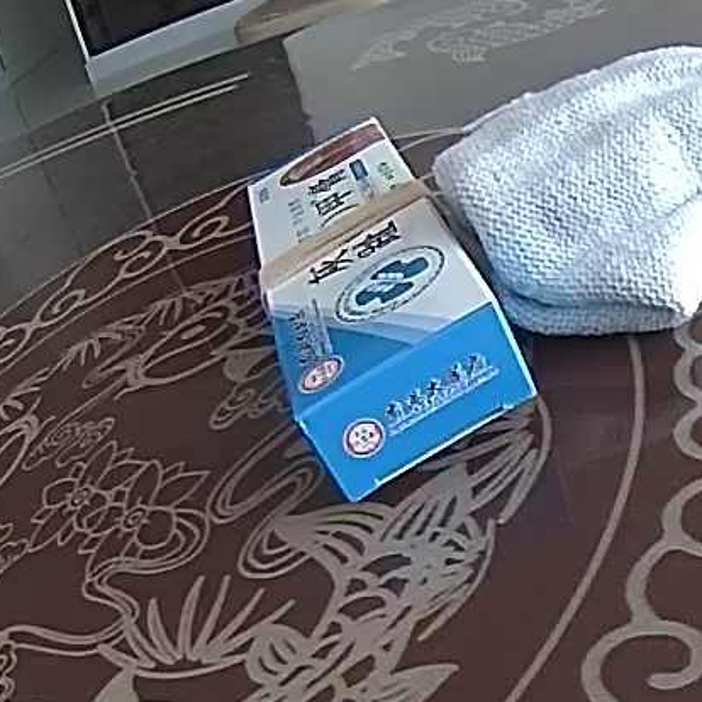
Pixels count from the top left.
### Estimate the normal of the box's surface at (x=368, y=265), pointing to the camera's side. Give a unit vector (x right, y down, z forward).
x=-0.45, y=-0.77, z=-0.46

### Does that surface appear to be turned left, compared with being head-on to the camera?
Yes.

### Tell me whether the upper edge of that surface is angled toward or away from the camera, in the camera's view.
Away.

